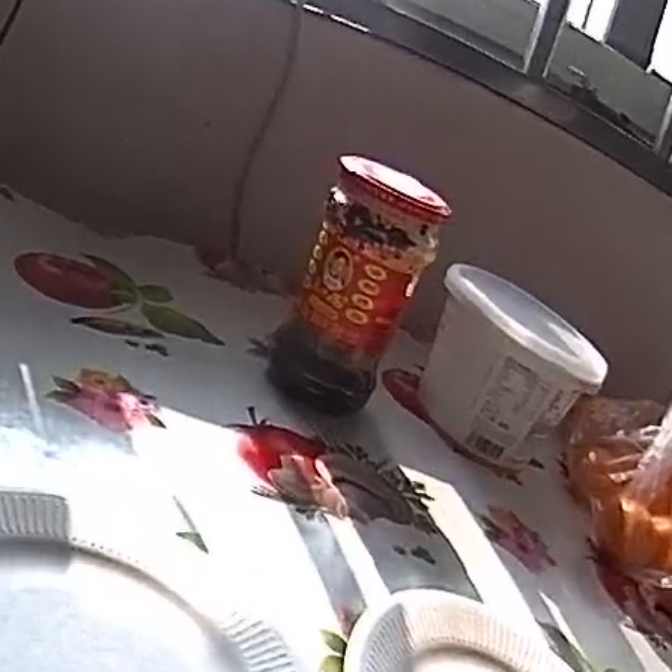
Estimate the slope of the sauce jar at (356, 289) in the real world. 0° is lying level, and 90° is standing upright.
89°.
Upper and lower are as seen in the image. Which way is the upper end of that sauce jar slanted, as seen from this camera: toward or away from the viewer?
Toward.
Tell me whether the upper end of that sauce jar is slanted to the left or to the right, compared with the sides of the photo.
Right.
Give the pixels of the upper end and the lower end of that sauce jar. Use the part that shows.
(400, 170) and (306, 407)
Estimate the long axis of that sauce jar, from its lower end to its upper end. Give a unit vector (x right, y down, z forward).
x=0.39, y=-0.85, z=-0.34
